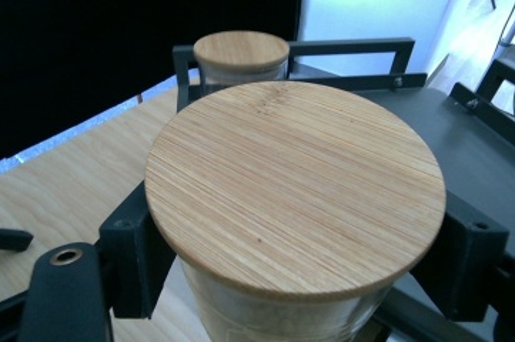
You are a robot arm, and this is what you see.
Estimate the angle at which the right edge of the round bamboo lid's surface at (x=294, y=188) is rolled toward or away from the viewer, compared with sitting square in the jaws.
0 degrees
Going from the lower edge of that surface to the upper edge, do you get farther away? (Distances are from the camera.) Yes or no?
Yes
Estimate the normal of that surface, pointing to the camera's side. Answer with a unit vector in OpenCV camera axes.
[0.01, -0.70, -0.72]
